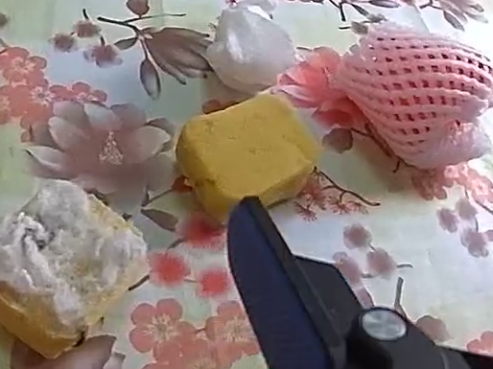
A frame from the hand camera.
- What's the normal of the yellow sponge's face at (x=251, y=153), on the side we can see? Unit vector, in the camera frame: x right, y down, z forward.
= (0.37, -0.48, -0.80)
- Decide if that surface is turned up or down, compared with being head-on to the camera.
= Up.
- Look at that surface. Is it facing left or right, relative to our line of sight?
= Right.
